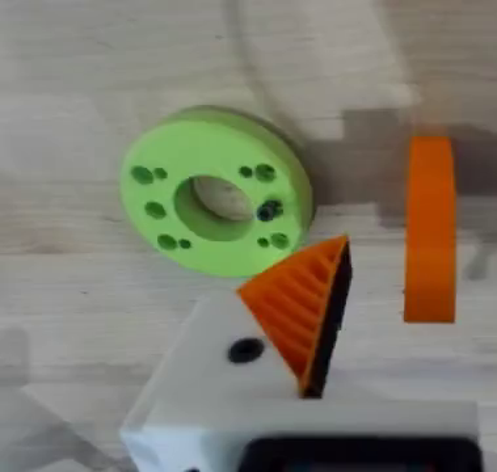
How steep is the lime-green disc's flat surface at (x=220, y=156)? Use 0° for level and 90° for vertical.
0 degrees.

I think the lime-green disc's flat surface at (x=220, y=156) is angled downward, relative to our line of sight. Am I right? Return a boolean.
True

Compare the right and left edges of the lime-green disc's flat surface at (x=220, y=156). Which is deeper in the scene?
Left.

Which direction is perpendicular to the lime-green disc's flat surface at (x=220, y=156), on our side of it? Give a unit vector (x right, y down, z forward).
(-0.28, 0.55, -0.78)

